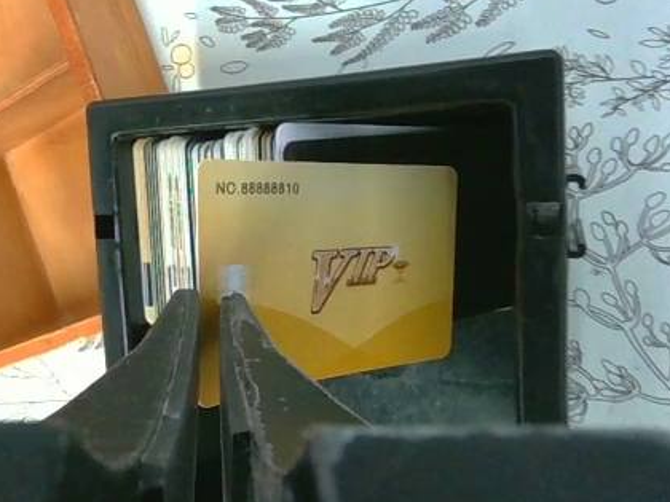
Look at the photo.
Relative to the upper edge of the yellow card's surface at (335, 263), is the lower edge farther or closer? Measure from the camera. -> farther
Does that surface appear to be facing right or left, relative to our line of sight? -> right
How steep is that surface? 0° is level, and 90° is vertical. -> 46°
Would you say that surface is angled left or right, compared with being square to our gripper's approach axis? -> right
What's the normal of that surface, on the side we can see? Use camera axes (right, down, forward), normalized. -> [0.48, 0.18, -0.86]
